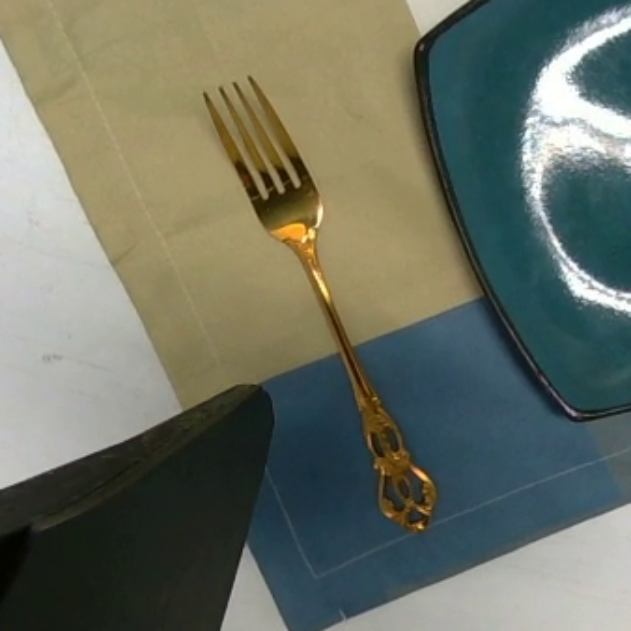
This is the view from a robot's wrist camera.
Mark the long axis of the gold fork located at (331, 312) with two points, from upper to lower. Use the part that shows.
(238, 81) and (420, 530)
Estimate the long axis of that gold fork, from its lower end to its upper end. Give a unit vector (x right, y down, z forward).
(-0.37, -0.92, -0.11)
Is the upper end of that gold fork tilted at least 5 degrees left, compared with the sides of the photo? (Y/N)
Y
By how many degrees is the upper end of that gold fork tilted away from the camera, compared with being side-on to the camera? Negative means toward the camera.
-7
